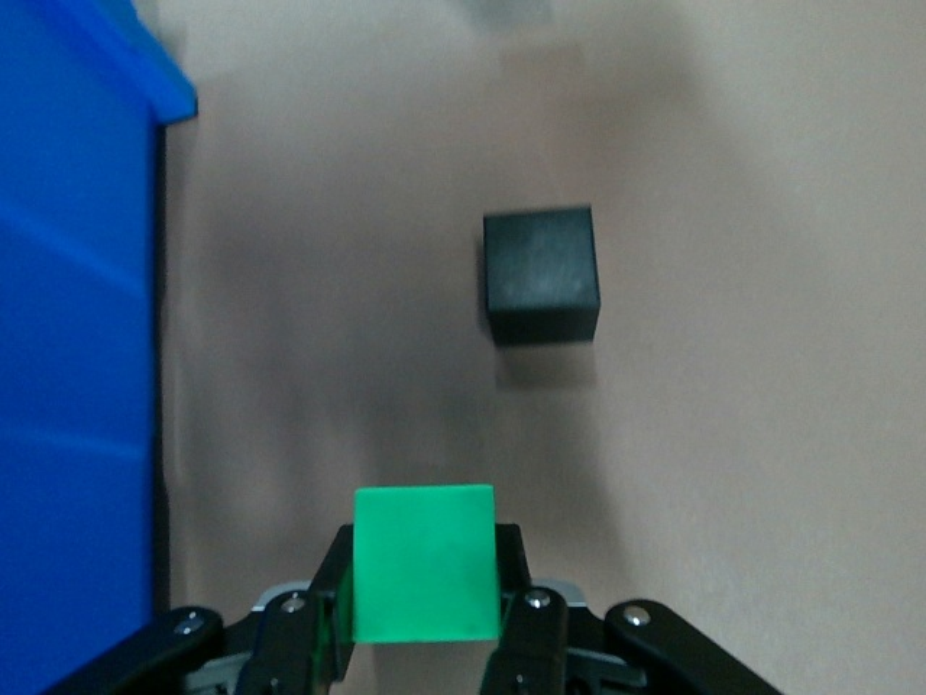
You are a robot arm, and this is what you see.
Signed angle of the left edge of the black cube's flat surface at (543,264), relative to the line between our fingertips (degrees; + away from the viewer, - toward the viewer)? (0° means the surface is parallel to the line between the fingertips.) 11
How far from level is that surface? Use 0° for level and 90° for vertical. 3 deg
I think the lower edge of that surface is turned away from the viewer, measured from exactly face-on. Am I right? no
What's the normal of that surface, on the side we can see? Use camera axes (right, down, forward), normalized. x=-0.19, y=-0.27, z=-0.94
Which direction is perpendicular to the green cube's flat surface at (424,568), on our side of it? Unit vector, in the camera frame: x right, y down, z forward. x=-0.09, y=-0.33, z=-0.94
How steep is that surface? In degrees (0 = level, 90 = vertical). 4 deg
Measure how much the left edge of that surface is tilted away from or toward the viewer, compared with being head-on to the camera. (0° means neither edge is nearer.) away by 9 deg
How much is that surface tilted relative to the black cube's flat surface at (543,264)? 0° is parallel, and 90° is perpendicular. 6 deg
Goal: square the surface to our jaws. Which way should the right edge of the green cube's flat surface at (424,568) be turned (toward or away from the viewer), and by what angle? turn it away from the viewer by 5 deg
